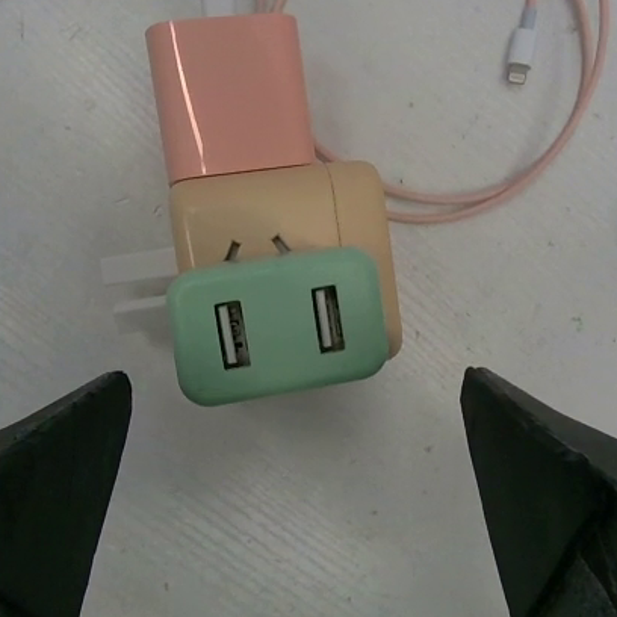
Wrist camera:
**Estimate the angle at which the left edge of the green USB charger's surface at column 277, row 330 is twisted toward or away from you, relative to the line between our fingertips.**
8° toward

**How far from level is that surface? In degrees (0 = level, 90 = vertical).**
1°

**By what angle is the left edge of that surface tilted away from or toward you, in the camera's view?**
4° toward

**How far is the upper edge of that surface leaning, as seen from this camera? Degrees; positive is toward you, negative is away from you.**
5

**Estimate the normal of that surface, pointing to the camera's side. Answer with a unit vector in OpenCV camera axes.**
(0.11, 0.06, -0.99)

